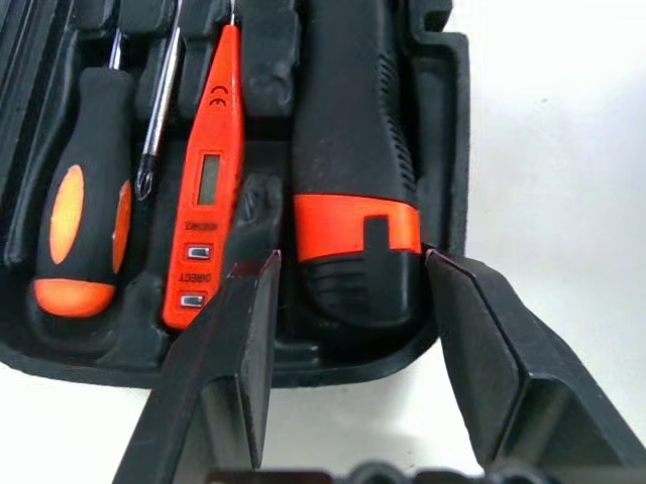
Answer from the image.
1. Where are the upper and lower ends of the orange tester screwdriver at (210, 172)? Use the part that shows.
(238, 2) and (185, 329)
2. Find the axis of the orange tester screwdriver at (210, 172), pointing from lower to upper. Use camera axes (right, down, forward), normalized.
x=0.07, y=-0.96, z=0.26
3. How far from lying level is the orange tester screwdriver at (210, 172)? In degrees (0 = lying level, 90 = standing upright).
1°
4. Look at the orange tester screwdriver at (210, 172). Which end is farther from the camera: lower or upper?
upper
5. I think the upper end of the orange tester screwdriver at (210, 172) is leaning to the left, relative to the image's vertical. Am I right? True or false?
false
